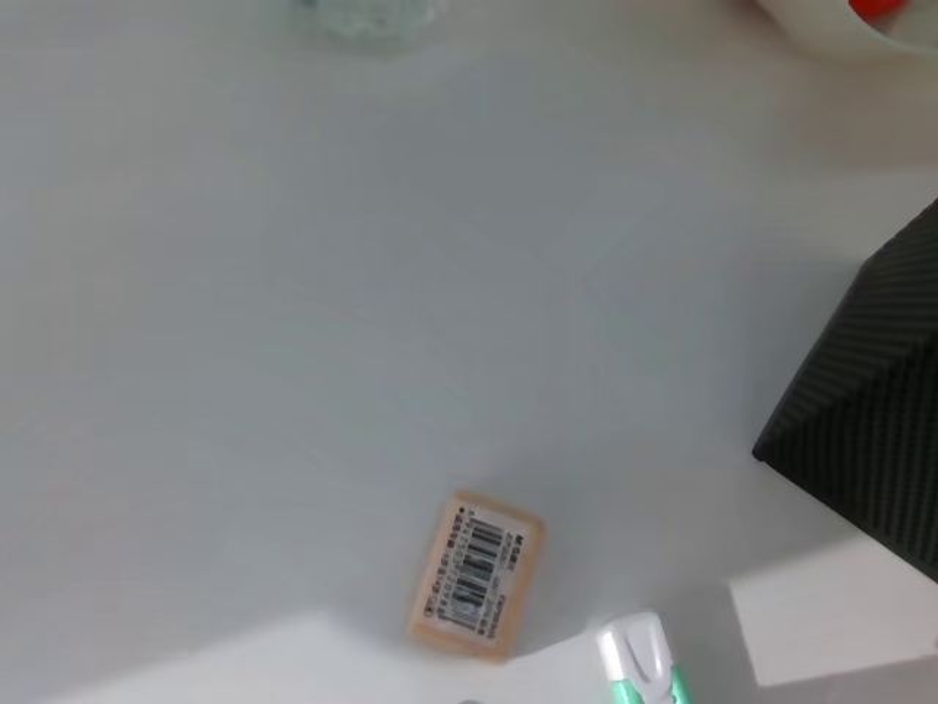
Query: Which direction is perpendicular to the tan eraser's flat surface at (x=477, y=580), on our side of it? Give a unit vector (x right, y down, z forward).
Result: x=0.13, y=-0.38, z=-0.92
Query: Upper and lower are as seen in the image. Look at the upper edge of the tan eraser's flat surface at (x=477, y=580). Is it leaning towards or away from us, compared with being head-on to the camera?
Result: Away.
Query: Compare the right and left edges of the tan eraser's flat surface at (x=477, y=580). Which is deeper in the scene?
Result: Right.
